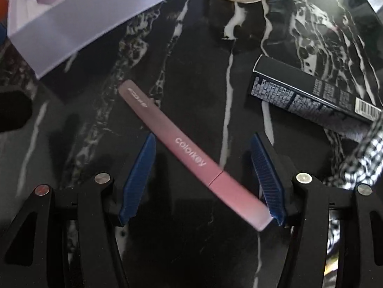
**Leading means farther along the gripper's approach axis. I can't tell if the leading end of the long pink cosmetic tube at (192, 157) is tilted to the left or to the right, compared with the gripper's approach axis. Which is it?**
To the left

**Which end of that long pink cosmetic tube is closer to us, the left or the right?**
The right end

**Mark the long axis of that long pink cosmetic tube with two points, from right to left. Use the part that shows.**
(268, 223) and (123, 83)

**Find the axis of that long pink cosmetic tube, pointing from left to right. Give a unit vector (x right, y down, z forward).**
(0.69, 0.67, -0.26)

